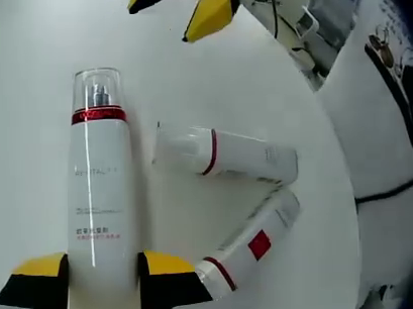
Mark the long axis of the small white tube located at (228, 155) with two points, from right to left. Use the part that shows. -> (298, 167) and (156, 144)
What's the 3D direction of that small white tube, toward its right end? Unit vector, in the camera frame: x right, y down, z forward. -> x=0.96, y=0.14, z=0.25
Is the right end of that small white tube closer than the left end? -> nope
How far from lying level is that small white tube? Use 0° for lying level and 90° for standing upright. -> 3 degrees
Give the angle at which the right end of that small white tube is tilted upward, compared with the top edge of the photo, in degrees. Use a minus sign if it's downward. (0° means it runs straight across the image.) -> -9
